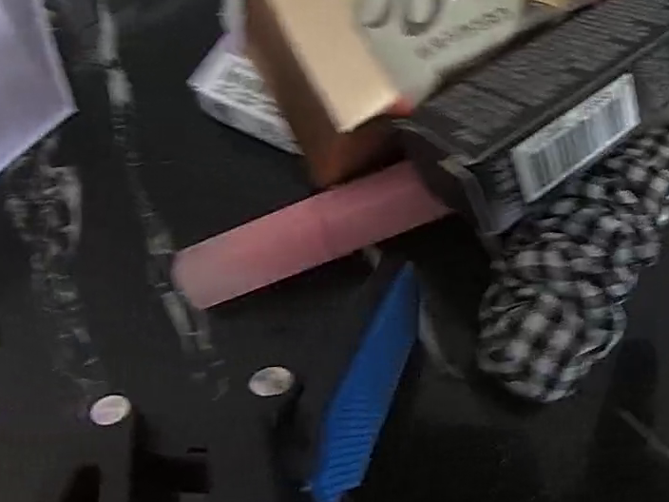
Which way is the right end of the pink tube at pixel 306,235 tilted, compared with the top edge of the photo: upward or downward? Up.
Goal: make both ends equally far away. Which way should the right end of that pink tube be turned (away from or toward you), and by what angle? Turn it 9 degrees away from me.
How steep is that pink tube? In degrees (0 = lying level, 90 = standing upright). 5 degrees.
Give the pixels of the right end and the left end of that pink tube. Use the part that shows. 439,183 and 175,286
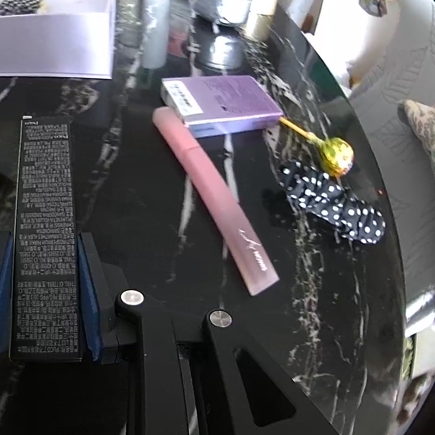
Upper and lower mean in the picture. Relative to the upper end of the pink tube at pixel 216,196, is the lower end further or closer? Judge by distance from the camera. Closer.
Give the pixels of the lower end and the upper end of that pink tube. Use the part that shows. 264,289 and 158,108
